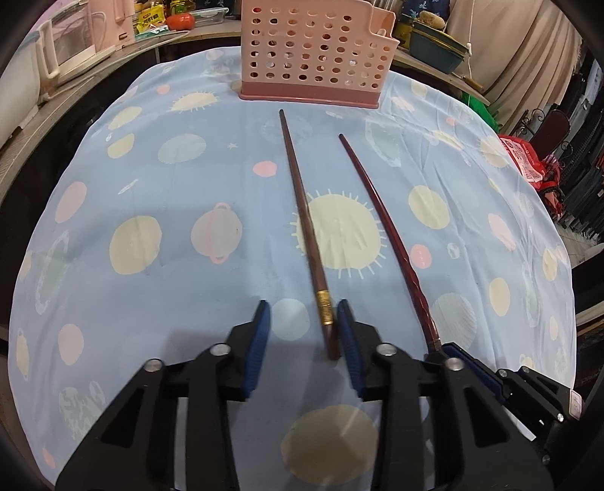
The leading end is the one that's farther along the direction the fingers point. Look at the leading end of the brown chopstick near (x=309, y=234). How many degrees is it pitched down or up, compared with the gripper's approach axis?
46 deg up

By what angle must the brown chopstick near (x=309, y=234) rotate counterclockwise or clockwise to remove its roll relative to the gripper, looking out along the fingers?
Turn it 14 deg clockwise

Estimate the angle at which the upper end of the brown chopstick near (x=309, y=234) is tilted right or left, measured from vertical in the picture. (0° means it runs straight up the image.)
12 deg left

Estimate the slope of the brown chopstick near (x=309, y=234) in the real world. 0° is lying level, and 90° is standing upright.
1 deg

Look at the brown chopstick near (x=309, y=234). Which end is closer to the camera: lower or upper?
The lower end

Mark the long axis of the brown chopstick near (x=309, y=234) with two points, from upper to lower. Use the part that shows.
(x=280, y=110) and (x=335, y=359)

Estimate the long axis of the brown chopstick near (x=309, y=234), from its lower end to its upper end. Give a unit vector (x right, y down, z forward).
x=-0.17, y=-0.87, z=0.46

